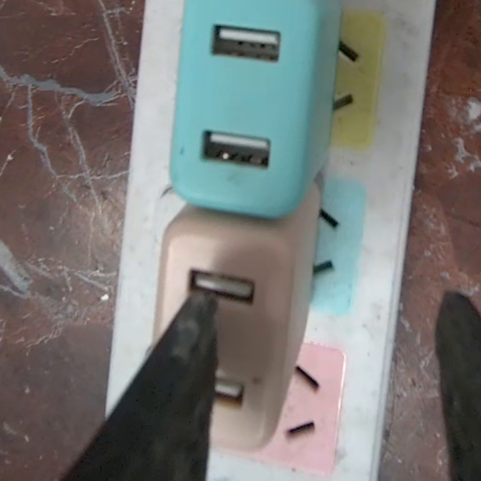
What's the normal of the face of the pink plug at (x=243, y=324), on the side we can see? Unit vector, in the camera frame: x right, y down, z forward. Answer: x=-0.23, y=0.38, z=-0.90
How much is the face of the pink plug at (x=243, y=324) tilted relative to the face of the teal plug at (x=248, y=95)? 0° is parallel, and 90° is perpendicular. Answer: 1°
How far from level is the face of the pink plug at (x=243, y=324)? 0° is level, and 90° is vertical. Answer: 2°
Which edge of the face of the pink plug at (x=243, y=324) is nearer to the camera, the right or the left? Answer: right
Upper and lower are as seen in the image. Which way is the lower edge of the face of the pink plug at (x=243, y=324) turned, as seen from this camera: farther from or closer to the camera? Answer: farther
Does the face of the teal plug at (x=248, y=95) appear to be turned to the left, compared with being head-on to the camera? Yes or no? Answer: yes
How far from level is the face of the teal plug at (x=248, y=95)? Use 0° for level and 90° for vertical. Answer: 1°
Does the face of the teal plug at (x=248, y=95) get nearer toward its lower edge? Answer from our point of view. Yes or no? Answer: no
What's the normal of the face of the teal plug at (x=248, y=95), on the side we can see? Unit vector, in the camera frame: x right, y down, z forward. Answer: x=-0.25, y=0.37, z=-0.89
